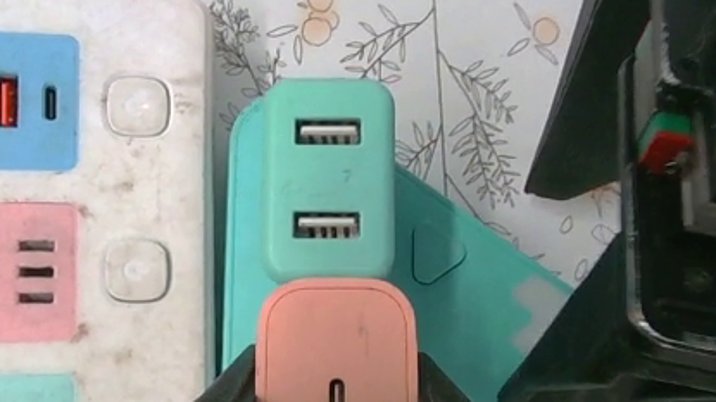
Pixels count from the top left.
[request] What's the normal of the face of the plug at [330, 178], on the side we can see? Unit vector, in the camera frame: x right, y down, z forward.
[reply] x=0.11, y=-0.29, z=-0.95
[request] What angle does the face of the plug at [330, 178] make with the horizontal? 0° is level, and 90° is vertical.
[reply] 9°
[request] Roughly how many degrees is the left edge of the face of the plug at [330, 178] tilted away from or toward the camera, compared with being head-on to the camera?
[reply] Toward by 4°
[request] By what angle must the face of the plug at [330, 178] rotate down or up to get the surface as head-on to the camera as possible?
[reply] Turn it down by 19°
